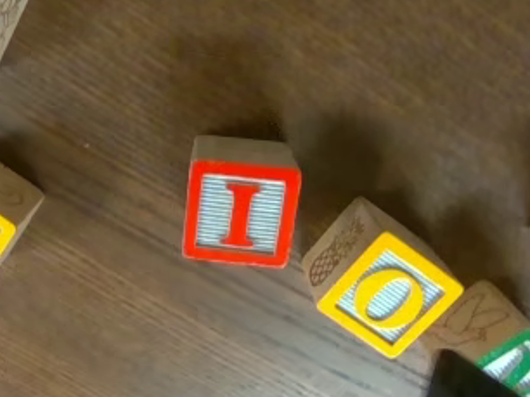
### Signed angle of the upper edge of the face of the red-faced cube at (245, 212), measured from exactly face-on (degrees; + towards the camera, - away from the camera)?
22

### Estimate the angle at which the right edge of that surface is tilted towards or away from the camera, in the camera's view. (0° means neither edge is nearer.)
2° away from the camera.

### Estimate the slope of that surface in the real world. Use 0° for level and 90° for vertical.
2°.

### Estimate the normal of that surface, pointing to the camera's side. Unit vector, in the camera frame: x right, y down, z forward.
x=0.07, y=0.36, z=-0.93

